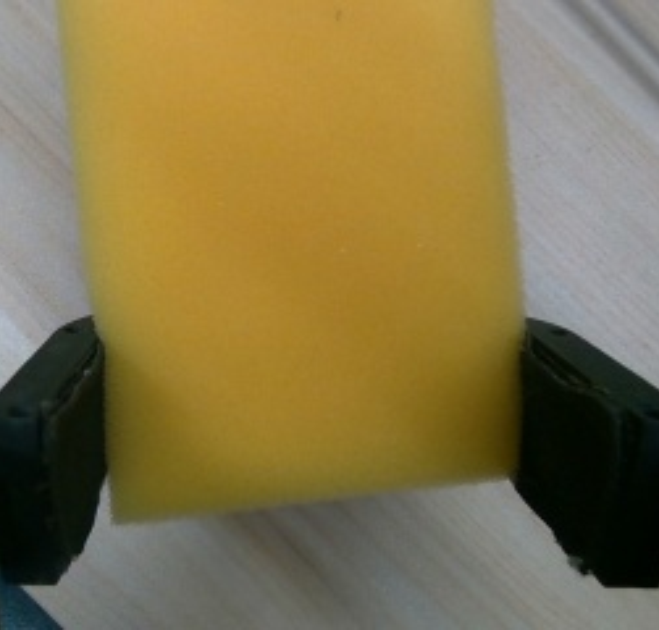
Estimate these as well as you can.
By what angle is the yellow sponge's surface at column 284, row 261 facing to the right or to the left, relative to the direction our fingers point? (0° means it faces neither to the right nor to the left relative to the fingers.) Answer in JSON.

{"direction": "none", "degrees": 0}

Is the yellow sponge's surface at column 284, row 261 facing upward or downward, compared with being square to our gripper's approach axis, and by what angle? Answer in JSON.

{"direction": "up", "degrees": 18}

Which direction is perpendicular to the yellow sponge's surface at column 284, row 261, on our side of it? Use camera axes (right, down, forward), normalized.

(0.13, 0.00, -0.99)

